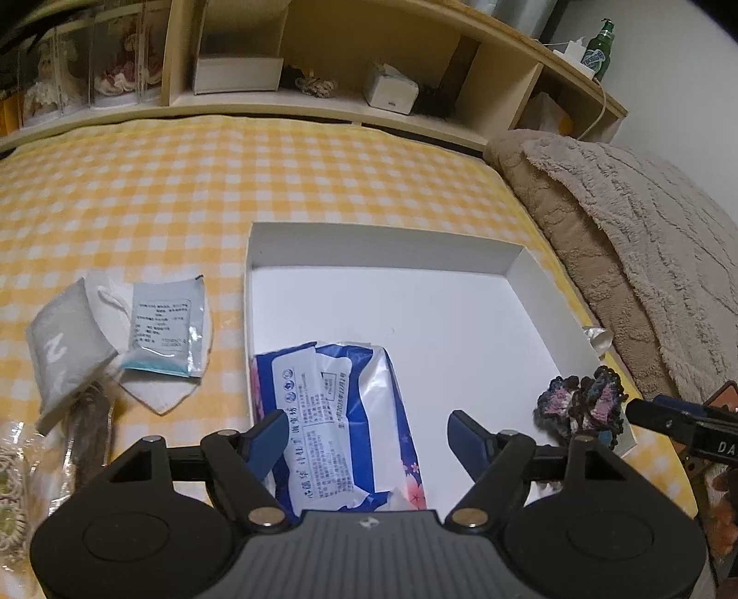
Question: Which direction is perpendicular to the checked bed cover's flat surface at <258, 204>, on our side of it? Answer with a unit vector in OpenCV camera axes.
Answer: x=0.29, y=-0.61, z=-0.74

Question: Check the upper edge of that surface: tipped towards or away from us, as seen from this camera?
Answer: away from us

